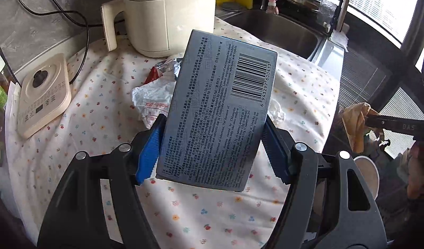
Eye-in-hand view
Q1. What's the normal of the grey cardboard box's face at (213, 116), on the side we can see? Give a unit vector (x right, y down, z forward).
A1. [0.05, 0.14, -0.99]

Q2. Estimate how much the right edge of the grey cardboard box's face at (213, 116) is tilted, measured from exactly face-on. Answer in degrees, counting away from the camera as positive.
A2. 4

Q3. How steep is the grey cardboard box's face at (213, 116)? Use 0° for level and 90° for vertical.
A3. 37 degrees.

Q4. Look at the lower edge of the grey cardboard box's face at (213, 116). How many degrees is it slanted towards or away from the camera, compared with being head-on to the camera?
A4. Away by 5 degrees.

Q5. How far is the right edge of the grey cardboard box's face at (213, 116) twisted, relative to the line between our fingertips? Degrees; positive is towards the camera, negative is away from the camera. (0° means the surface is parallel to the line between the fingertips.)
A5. -2

